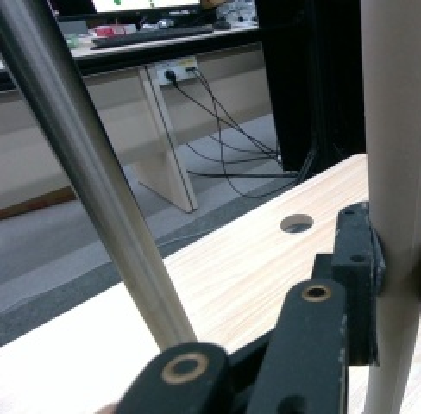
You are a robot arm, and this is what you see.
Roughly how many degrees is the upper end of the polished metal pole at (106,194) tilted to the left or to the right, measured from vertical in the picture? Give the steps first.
Ends: upper (7,0); lower (181,346)
Result: 27 deg left
